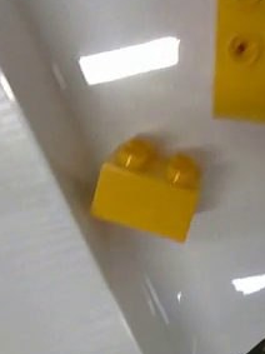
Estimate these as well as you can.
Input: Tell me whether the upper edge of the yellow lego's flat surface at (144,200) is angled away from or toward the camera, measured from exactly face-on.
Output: toward the camera
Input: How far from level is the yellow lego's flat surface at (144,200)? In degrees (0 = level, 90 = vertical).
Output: 3°
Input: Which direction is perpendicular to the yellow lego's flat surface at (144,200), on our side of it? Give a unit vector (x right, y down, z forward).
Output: x=-0.13, y=0.22, z=-0.97
